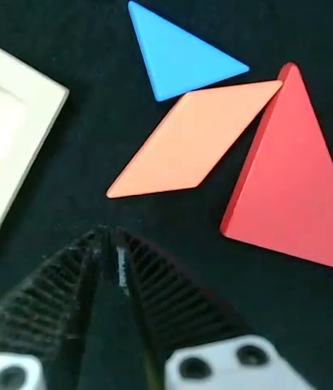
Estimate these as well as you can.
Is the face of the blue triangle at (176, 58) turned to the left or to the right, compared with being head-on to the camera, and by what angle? 10° right.
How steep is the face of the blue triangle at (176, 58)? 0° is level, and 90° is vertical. 4°.
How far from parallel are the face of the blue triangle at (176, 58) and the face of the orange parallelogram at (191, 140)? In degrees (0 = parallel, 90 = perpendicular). 4°.
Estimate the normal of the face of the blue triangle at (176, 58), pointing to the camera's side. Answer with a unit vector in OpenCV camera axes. [0.16, 0.20, -0.97]
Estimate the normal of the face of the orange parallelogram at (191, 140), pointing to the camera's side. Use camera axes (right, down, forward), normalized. [0.11, 0.25, -0.96]
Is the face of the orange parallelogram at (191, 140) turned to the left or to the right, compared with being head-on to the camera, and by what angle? 10° right.
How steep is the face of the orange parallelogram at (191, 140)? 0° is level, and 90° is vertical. 1°.
